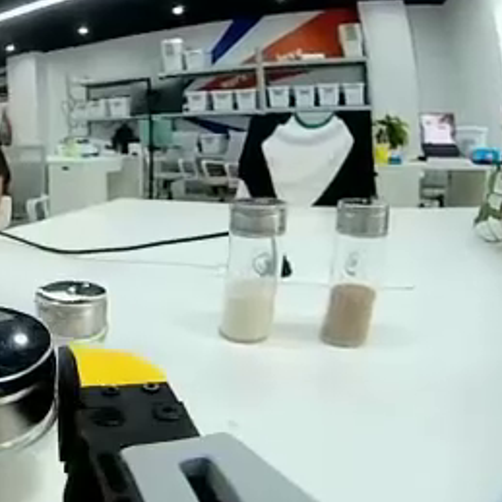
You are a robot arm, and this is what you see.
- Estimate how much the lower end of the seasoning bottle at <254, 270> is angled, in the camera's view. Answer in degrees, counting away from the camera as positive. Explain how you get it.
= Ends: lower <242, 342>; upper <259, 198>
Axis, upper to lower (right, down, forward): (-0.06, 0.97, 0.23)
Result: 17
